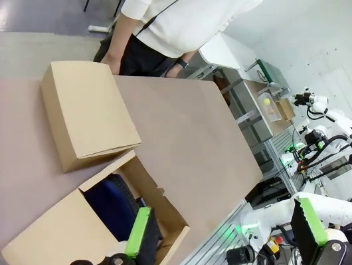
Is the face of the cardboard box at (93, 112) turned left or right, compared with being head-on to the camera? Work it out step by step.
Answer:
Normal (right, down, forward): x=0.66, y=-0.44, z=-0.61
Result: Right.
